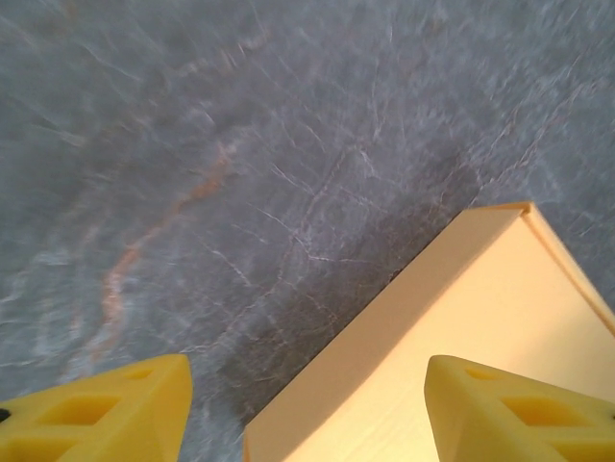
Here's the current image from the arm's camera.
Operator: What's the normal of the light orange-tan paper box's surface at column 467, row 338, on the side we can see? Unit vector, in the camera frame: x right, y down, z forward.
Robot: [0.21, -0.03, -0.98]
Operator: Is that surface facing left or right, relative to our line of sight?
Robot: Right
